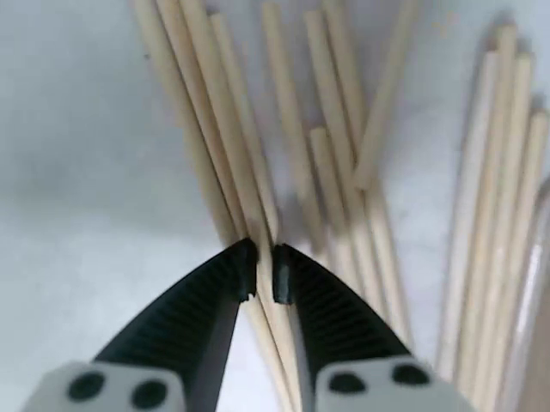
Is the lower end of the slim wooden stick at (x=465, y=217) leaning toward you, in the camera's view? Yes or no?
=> no
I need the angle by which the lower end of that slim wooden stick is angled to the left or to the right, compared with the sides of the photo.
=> 8 deg left
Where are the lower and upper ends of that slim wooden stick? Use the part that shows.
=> (x=441, y=379) and (x=488, y=51)
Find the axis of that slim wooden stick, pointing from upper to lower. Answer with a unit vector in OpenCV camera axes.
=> (0.08, 0.89, 0.45)
